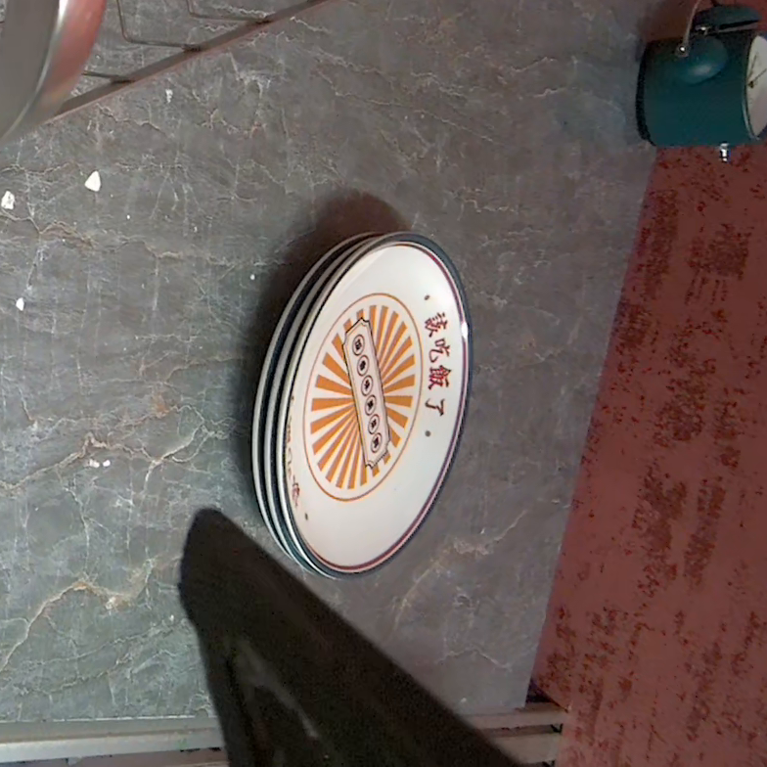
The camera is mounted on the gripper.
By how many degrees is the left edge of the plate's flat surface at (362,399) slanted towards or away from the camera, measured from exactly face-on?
towards by 63°

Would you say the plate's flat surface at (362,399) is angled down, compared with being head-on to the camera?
yes

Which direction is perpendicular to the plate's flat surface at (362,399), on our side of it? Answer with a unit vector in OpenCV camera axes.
(0.87, 0.25, -0.43)

